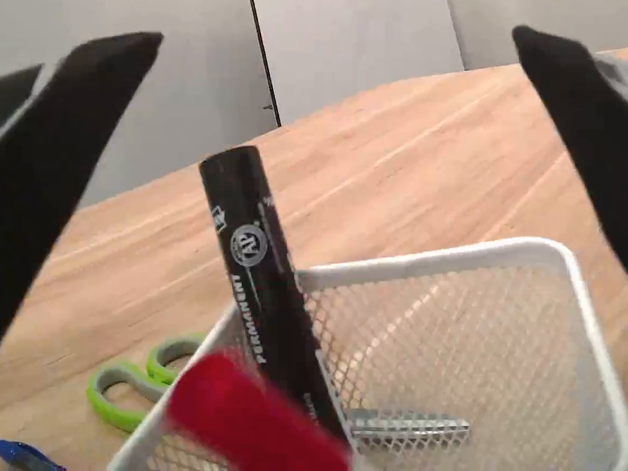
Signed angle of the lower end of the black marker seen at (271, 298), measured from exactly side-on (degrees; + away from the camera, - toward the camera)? -3
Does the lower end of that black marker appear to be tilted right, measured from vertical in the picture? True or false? True.
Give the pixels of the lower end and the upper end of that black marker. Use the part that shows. (331, 452) and (223, 151)
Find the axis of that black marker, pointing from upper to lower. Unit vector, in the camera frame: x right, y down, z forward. x=0.37, y=0.92, z=-0.12
